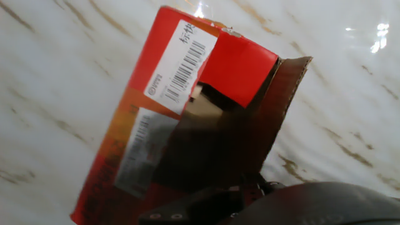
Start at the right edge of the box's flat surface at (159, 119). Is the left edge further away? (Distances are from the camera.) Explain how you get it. Normal (right, down, forward): [-0.18, -0.01, -0.98]
Result: yes
